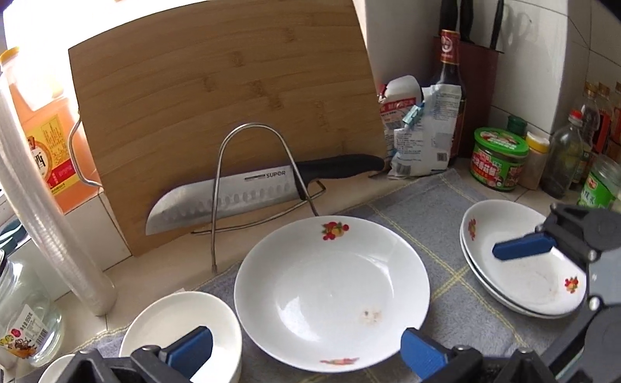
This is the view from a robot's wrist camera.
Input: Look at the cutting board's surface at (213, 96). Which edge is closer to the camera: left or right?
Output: the left edge
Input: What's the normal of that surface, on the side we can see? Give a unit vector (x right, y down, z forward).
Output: (0.48, 0.14, -0.87)
